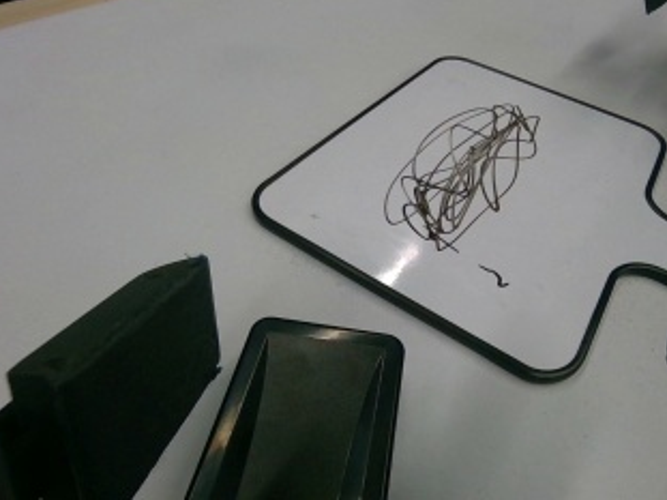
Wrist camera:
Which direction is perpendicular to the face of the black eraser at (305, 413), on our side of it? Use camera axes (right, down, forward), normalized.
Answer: x=-0.04, y=-0.64, z=-0.77
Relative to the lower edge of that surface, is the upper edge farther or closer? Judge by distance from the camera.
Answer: farther
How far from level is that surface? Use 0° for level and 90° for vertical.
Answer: 3 deg
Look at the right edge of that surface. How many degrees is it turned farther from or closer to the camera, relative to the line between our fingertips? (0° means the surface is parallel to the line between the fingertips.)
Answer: 4 deg farther
